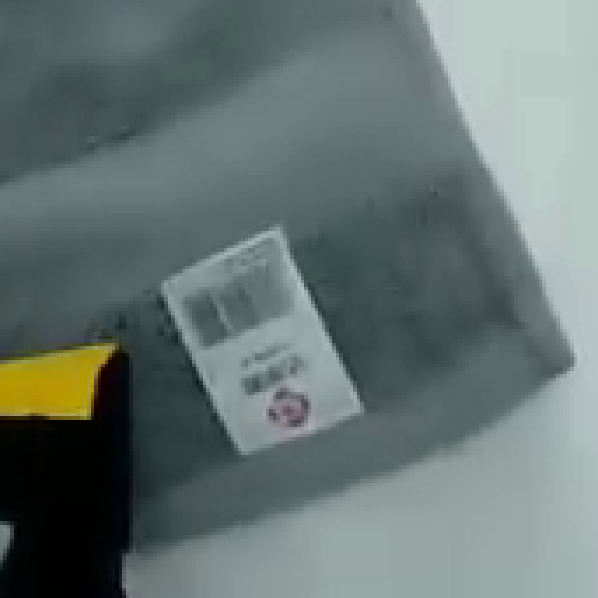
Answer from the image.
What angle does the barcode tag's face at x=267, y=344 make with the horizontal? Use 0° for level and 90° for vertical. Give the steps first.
Normal (right, down, forward): (-0.10, -0.04, -0.99)
Up: (-0.10, -0.04, -0.99)
Result: 0 deg.
